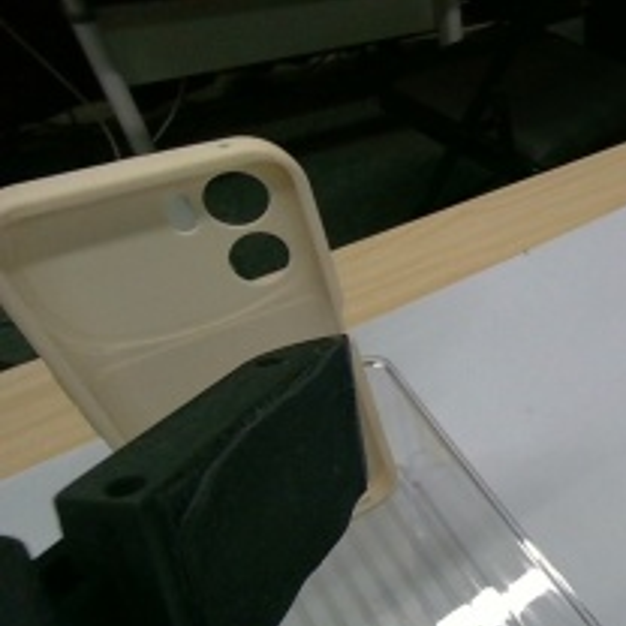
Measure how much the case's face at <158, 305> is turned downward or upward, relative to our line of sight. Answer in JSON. {"direction": "down", "degrees": 25}
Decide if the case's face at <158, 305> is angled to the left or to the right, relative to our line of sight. right
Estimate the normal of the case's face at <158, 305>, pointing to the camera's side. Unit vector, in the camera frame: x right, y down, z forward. [0.36, 0.42, -0.83]
